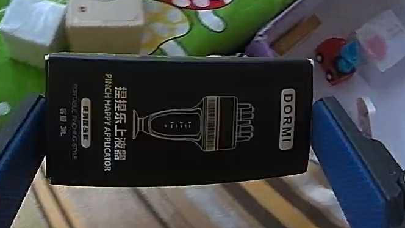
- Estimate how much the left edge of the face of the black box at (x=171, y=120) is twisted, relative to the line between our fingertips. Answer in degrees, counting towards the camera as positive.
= 10
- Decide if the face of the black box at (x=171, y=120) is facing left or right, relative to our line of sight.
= Right.
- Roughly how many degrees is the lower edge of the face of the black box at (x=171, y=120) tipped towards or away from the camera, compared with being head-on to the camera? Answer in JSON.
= {"direction": "away", "degrees": 8}
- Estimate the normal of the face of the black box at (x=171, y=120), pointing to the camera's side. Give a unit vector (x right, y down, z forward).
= (0.25, 0.12, -0.96)
